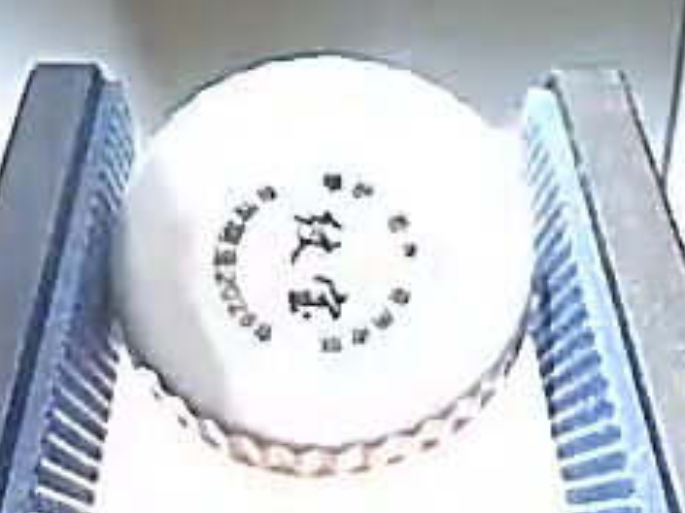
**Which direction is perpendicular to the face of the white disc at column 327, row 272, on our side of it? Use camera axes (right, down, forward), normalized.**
[-0.01, -0.30, -0.95]

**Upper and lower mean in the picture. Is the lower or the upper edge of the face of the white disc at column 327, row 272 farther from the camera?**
upper

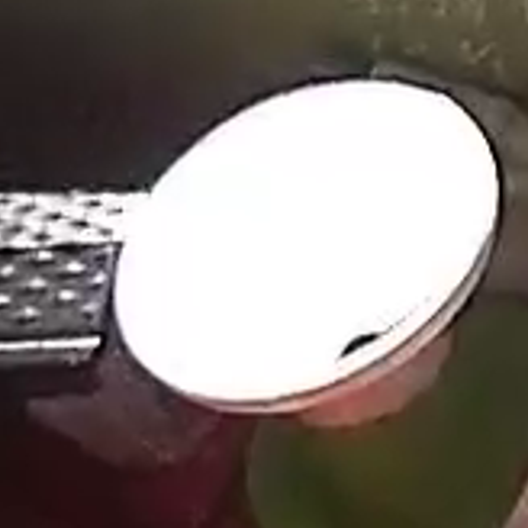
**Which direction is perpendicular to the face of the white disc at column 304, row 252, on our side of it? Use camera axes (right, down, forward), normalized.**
[-0.38, -0.64, -0.67]

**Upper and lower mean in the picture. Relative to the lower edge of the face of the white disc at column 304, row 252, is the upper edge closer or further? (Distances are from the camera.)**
further

